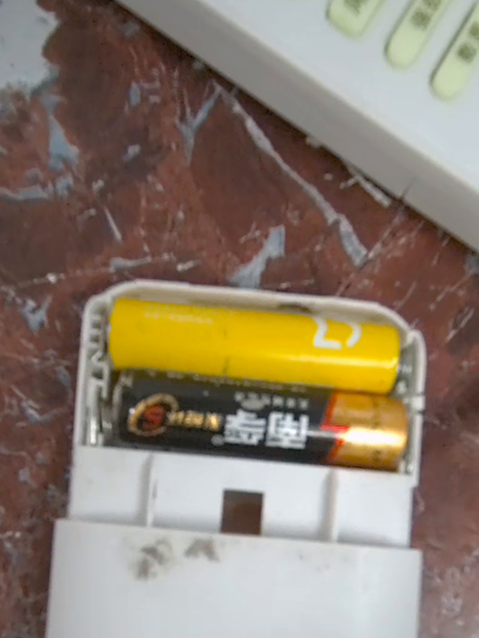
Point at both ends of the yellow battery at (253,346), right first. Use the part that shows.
(399,363) and (109,330)
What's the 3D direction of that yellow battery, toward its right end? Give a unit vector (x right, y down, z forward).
x=0.99, y=0.11, z=0.03
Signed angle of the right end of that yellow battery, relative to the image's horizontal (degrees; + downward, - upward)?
7
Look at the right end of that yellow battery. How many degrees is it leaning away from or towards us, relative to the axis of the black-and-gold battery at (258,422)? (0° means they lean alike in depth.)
0°
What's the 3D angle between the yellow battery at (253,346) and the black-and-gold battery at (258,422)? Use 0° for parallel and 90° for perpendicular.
1°
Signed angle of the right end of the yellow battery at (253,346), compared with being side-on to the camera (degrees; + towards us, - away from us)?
-3
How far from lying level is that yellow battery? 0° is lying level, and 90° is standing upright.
1°
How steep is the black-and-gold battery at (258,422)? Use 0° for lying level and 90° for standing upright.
2°
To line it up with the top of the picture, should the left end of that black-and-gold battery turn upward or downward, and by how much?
turn it 8° downward
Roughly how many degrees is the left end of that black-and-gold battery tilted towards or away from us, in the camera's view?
4° towards us
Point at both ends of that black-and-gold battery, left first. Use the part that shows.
(113,403) and (408,442)
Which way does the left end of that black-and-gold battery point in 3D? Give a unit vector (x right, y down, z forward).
x=-0.99, y=-0.13, z=-0.02
